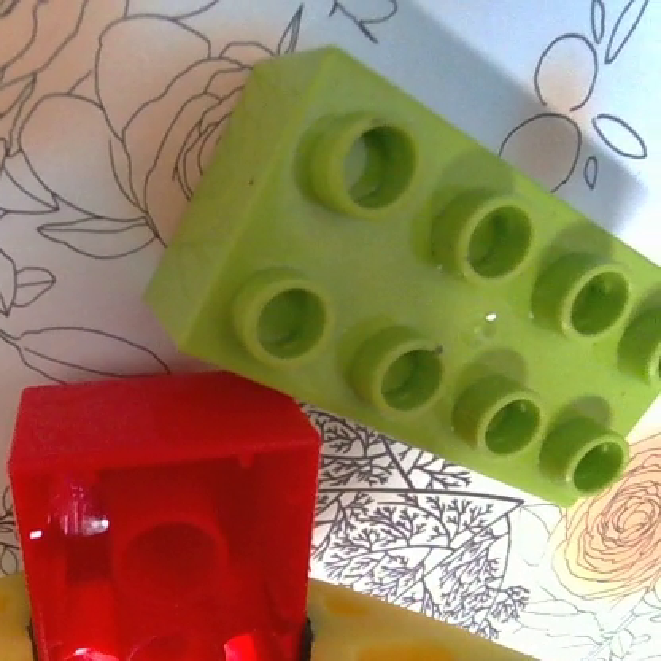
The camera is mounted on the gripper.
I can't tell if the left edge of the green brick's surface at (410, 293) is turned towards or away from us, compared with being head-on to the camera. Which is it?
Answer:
towards
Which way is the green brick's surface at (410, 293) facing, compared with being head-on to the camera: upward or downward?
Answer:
down
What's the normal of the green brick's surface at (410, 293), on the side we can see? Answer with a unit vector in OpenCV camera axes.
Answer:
x=0.45, y=0.30, z=-0.84
